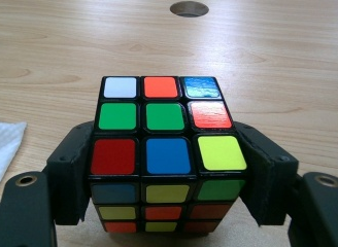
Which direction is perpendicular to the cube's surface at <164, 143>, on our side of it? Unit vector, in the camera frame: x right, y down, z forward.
[0.12, -0.60, -0.79]
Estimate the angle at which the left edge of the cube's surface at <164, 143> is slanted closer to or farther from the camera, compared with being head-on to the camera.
closer to the camera by 7°
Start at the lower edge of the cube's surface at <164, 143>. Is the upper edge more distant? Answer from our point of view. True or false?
true
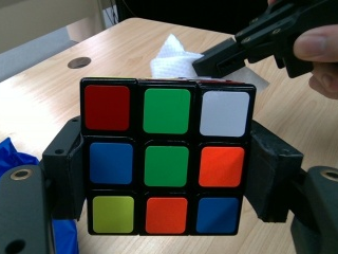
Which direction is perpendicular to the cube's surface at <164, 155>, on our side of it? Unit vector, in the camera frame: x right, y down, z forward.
[0.13, 0.19, -0.97]
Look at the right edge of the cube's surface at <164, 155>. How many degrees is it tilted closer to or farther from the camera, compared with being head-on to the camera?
farther from the camera by 7°
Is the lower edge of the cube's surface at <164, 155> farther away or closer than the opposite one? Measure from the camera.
farther away
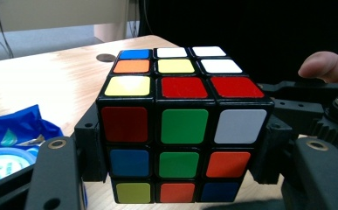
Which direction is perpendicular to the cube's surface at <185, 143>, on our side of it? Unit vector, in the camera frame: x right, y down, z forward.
[0.04, 0.49, -0.87]
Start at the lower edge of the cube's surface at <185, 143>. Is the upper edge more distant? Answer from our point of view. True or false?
false
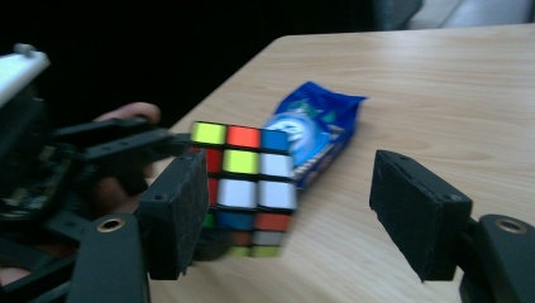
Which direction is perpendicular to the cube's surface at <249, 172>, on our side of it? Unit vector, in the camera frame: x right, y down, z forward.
[0.14, -0.61, -0.78]
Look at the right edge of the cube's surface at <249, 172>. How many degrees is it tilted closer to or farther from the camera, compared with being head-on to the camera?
farther from the camera by 6°
